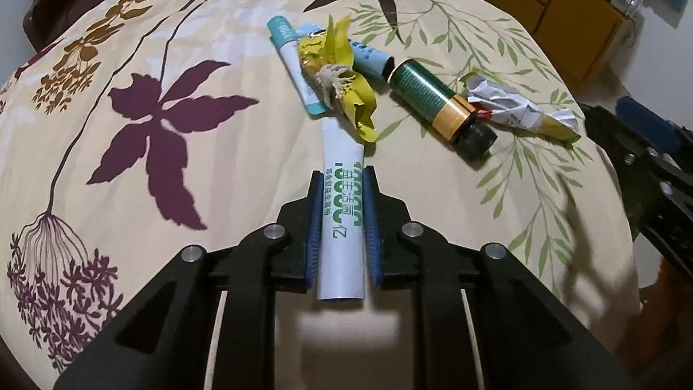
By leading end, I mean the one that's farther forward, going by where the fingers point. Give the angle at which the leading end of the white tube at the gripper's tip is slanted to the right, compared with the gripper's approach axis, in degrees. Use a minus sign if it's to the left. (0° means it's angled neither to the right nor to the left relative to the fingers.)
0
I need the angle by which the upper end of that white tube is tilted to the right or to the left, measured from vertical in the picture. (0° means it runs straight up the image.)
0 degrees
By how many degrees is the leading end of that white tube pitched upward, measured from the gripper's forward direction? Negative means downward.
31
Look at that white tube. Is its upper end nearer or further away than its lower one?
Further away
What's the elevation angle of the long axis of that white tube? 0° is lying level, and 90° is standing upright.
6 degrees
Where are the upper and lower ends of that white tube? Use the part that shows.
(341, 116) and (342, 299)
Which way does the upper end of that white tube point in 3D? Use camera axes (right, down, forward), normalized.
(-0.01, -0.90, 0.44)
